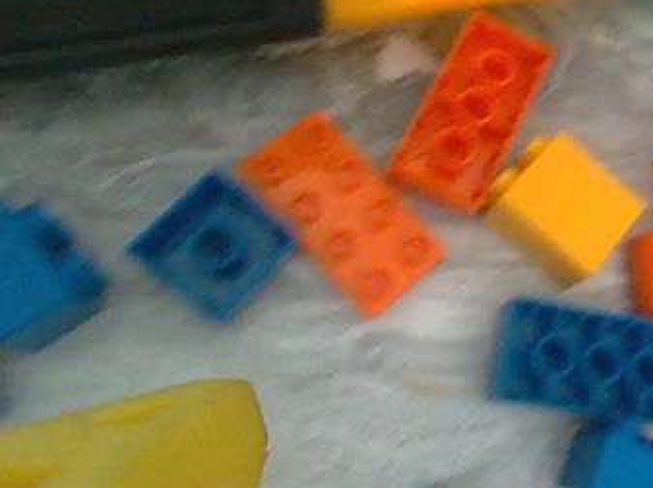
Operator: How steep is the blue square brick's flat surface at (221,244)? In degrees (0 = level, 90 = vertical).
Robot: 4°
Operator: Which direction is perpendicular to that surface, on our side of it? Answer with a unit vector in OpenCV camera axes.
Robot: x=0.07, y=-0.14, z=-0.99
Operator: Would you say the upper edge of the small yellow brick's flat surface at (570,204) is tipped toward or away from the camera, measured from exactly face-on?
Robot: away
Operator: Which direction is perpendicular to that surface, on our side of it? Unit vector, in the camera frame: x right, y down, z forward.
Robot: x=-0.01, y=-0.18, z=-0.98
